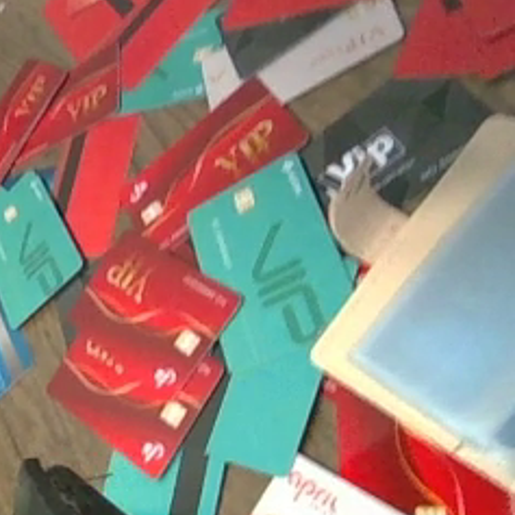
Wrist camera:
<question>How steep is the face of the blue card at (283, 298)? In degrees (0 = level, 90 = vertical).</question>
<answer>1 degree.</answer>
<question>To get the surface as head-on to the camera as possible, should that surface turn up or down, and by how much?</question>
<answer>Turn it 26 degrees down.</answer>
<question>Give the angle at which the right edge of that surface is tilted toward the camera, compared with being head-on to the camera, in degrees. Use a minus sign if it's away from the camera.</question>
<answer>34</answer>
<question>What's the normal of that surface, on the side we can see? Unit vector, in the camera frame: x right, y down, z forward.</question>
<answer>x=-0.54, y=-0.40, z=-0.74</answer>
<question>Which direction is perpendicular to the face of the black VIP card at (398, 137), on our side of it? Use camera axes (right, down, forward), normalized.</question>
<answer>x=-0.54, y=-0.41, z=-0.74</answer>
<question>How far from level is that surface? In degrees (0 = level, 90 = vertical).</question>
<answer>0 degrees.</answer>
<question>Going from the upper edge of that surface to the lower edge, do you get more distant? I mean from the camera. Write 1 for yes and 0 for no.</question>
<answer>0</answer>
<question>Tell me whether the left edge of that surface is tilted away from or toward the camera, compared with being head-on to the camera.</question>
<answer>Away.</answer>
